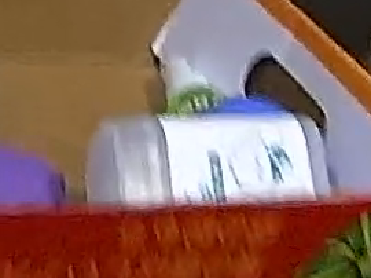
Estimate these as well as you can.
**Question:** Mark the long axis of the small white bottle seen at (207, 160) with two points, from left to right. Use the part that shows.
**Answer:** (84, 163) and (328, 156)

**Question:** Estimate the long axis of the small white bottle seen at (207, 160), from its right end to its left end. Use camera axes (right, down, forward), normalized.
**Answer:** x=-0.93, y=0.01, z=-0.36

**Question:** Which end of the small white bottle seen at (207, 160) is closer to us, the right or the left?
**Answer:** The left end.

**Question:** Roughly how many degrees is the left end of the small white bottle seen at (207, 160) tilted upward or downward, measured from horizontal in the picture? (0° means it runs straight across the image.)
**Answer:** Downward by 2°.

